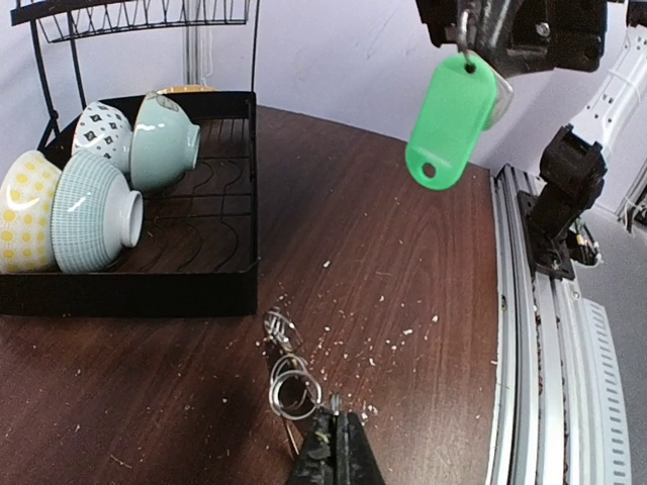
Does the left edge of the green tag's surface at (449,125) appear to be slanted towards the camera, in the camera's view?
No

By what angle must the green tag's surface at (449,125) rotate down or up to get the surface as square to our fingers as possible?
Turn it 2° up

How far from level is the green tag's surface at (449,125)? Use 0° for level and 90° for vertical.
85°

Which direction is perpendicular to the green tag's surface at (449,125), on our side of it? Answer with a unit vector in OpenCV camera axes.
(-0.70, 0.33, -0.64)

